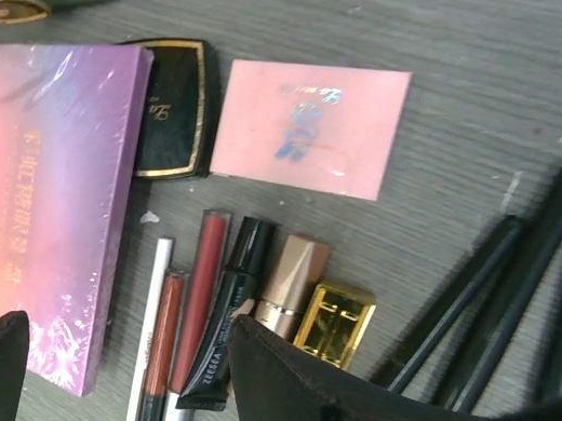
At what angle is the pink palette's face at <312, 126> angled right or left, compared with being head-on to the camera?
Left by 6 degrees
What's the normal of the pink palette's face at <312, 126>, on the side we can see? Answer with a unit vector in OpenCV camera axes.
x=-0.15, y=-0.03, z=-0.99
